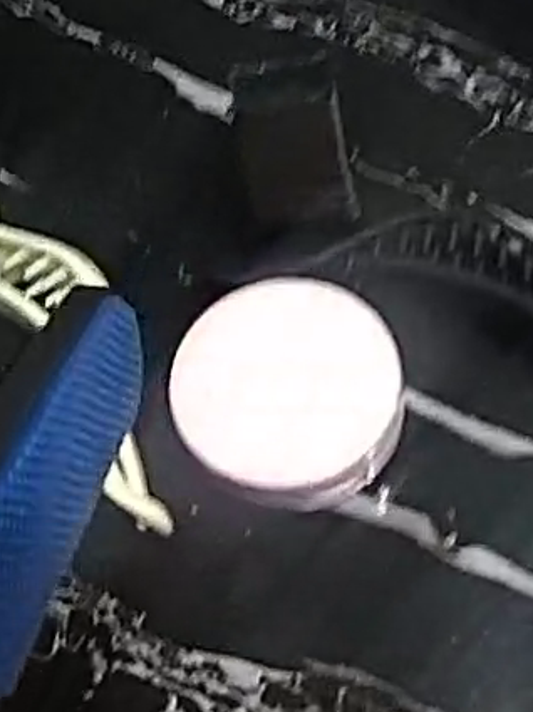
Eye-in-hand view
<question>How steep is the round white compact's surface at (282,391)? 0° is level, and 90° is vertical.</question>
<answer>1 degree</answer>
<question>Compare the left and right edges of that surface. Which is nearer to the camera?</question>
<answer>Right</answer>
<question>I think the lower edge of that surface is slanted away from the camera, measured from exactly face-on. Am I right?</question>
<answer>No</answer>
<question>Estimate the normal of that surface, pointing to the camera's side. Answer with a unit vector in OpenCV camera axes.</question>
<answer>[-0.17, -0.46, -0.87]</answer>
